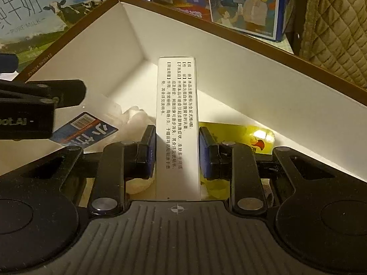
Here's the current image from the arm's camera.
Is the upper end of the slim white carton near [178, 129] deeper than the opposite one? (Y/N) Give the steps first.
Ends: upper [178, 56]; lower [178, 200]
Axis, lower to upper (right, down, forward): [-0.01, -0.97, 0.23]
Result: Y
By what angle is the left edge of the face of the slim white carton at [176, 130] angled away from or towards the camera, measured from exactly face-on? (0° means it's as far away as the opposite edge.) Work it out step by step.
Normal (right, down, forward): [-0.01, -0.23, -0.97]
Result: away by 2 degrees
